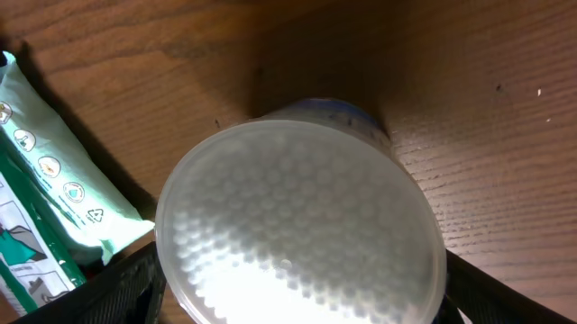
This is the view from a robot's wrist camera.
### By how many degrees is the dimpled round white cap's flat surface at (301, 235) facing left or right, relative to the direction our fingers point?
Left by 10 deg.

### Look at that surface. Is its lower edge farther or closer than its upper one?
Farther.

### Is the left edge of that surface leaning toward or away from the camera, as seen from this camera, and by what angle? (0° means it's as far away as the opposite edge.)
Away by 8 deg.

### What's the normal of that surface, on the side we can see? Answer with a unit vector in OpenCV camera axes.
x=-0.16, y=0.14, z=-0.98

